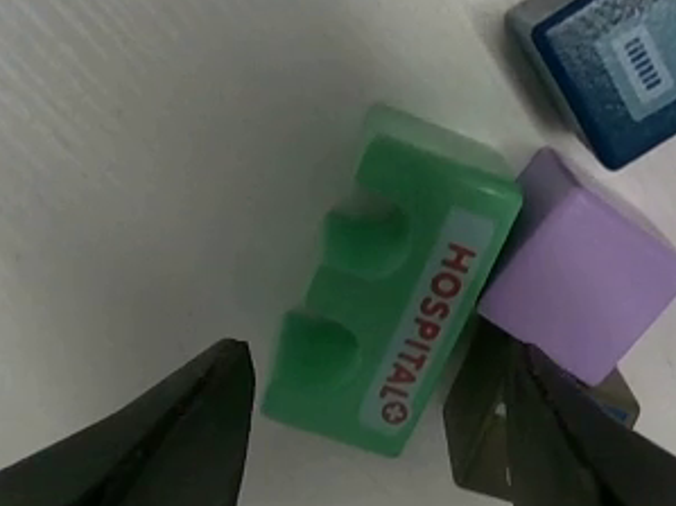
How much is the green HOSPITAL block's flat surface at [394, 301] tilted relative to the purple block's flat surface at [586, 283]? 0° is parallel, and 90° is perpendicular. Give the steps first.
Normal (right, down, forward): (-0.08, 0.34, -0.94)
Other normal: (-0.04, 0.33, -0.94)
Result: 2 deg.
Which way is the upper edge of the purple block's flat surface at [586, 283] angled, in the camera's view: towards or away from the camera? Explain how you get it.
Normal (right, down, forward): (-0.04, 0.33, -0.94)
Result: Towards the camera.
